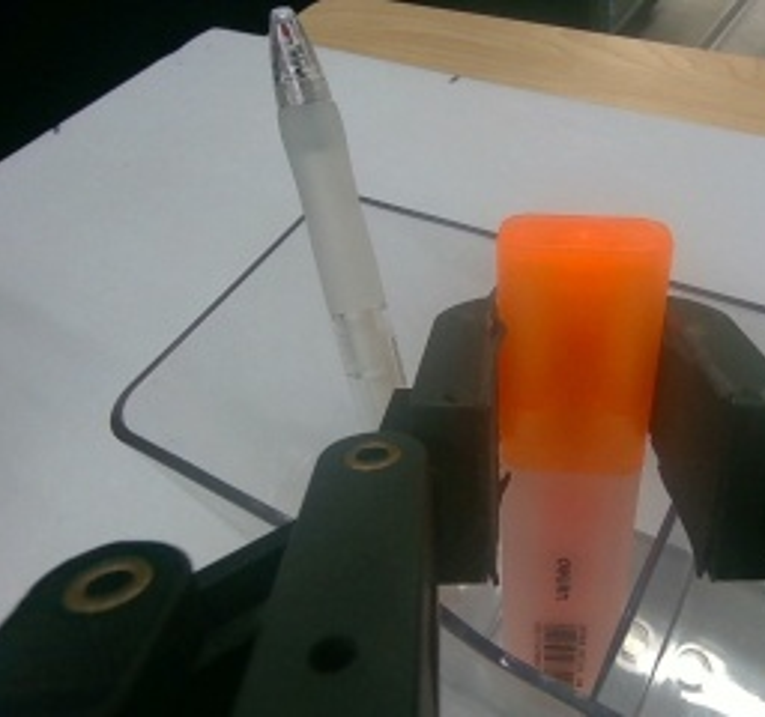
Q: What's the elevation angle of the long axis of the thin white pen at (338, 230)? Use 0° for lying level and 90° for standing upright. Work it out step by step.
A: Ends: lower (387, 422); upper (281, 9)
Axis, upper to lower (right, down, forward): (0.23, 0.92, 0.31)
Up: (-0.29, -0.61, -0.74)
Result: 59 degrees.
